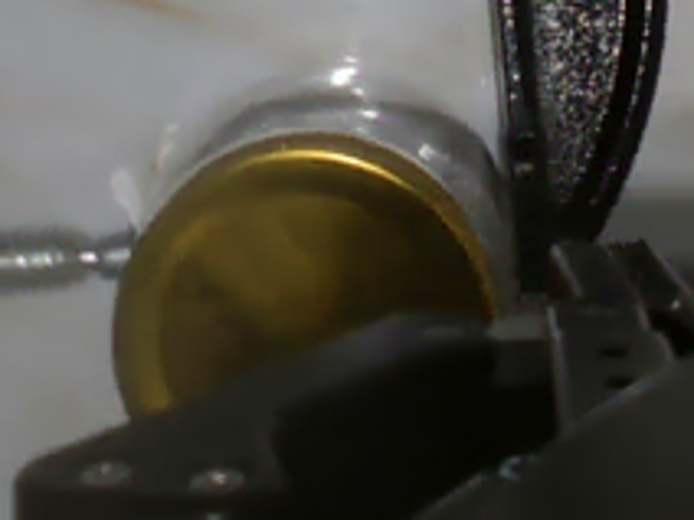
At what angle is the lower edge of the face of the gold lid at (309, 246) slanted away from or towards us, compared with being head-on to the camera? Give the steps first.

Normal (right, down, forward): x=-0.07, y=0.24, z=-0.97
Result: Away from us by 13°

